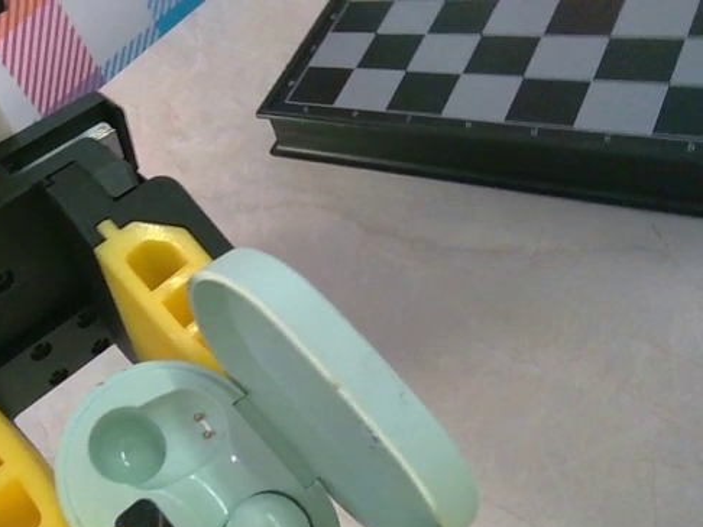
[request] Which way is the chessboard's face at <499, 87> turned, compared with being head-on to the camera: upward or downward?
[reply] Up
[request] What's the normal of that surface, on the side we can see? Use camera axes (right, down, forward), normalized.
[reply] (-0.17, -0.58, -0.80)
